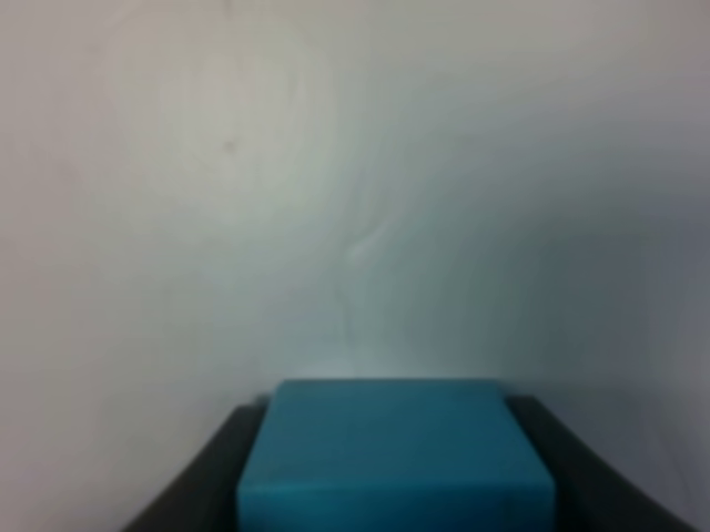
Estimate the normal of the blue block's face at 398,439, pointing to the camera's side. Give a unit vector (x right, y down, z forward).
(0.00, -0.95, -0.30)

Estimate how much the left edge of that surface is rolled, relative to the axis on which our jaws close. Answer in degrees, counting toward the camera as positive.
-1

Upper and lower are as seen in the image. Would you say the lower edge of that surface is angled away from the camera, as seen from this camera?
no

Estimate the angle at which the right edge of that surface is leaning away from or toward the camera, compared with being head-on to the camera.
away from the camera by 3°

